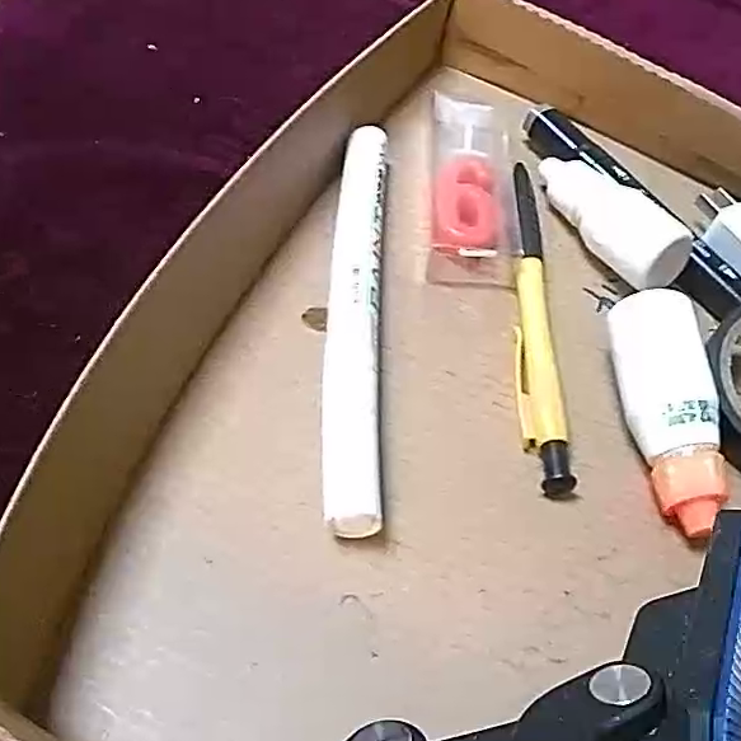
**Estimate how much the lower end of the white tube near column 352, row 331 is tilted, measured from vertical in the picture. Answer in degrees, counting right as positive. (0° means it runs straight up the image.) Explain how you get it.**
Ends: lower column 353, row 538; upper column 371, row 126
Result: -3

